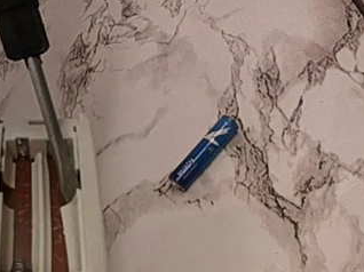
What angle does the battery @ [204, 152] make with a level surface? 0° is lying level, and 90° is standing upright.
2 degrees.
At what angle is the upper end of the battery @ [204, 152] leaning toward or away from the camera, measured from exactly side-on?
13 degrees away.
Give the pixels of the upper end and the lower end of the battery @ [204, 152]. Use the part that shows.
[233, 118] and [175, 185]
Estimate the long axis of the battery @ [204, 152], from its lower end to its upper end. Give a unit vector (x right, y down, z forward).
[0.65, -0.73, 0.22]
